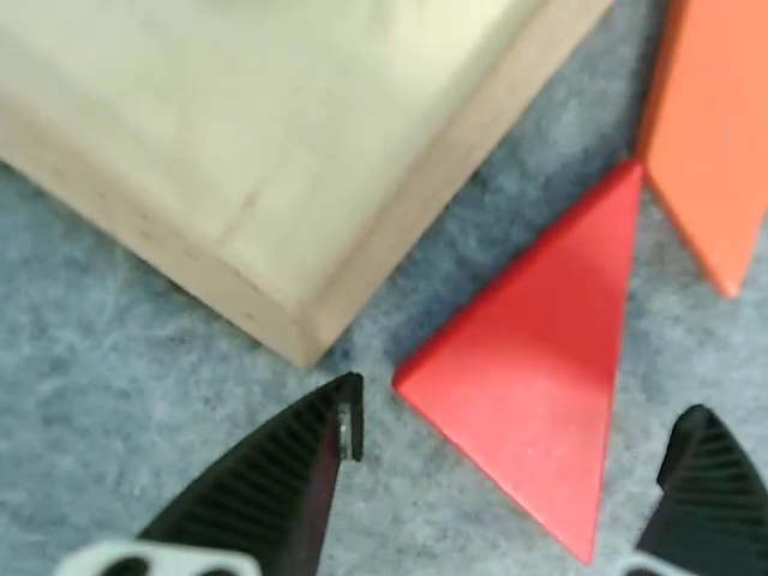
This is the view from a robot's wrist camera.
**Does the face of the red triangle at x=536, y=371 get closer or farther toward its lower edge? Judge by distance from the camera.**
Farther.

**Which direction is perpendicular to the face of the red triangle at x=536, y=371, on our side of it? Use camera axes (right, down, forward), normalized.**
[-0.02, 0.26, -0.96]

